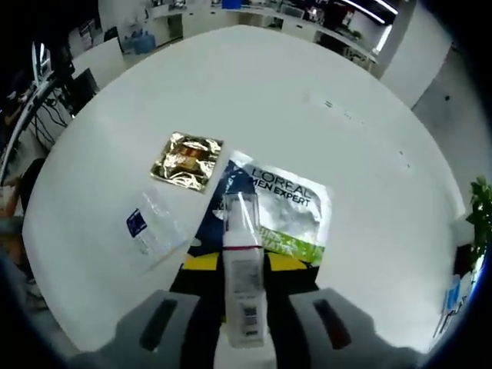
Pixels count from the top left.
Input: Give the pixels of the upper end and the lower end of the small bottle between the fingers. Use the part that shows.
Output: <240, 192> and <248, 347>
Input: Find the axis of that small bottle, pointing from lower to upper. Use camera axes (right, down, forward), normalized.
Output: x=-0.05, y=-0.85, z=0.52
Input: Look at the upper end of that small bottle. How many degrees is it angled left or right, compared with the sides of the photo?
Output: left by 3 deg
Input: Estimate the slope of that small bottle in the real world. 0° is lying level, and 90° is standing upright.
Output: 8 deg
